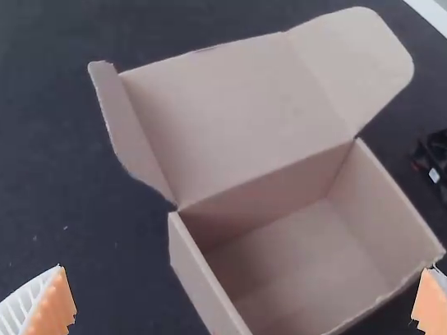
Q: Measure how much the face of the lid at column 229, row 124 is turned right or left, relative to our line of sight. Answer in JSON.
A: {"direction": "right", "degrees": 17}
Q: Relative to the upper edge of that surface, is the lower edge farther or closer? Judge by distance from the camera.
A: closer
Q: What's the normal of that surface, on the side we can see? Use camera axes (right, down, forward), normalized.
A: (0.23, -0.45, -0.86)
